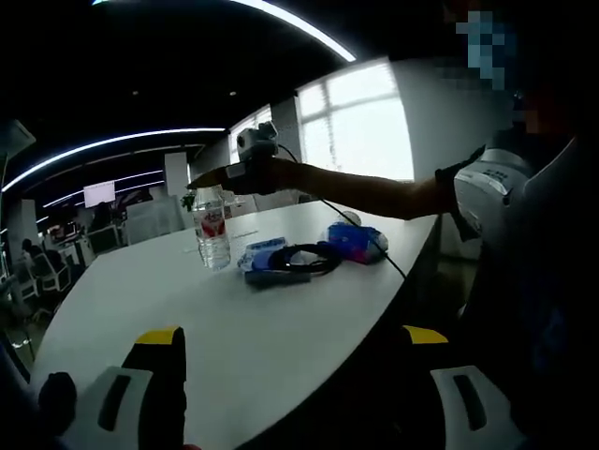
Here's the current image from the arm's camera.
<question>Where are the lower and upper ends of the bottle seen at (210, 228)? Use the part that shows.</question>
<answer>(219, 269) and (204, 188)</answer>
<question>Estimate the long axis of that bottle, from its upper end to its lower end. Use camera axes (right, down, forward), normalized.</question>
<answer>x=0.08, y=0.97, z=0.24</answer>
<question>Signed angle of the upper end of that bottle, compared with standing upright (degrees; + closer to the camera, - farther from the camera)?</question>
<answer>3</answer>
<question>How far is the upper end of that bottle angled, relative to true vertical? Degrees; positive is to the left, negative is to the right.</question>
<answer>0</answer>
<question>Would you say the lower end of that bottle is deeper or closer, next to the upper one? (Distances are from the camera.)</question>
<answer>deeper</answer>
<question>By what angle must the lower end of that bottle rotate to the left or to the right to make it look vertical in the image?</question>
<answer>turn it 10 deg to the left</answer>
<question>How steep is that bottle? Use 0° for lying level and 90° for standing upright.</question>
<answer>87 deg</answer>
